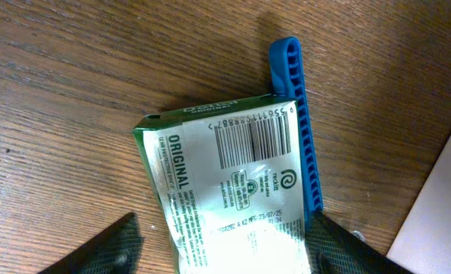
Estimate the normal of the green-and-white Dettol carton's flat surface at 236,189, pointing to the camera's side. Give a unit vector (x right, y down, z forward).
[0.22, 0.23, -0.95]
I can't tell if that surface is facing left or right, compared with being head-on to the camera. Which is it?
Right
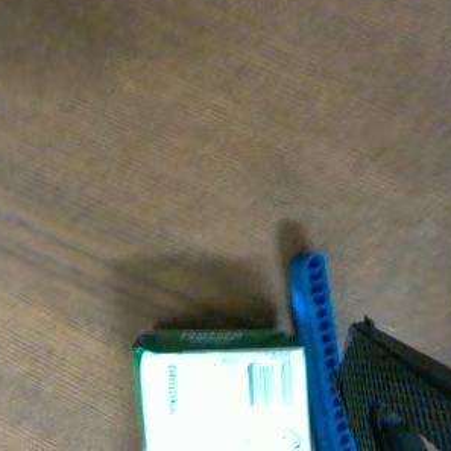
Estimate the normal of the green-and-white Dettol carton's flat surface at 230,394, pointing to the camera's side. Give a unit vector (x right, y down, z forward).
[0.17, 0.02, -0.99]
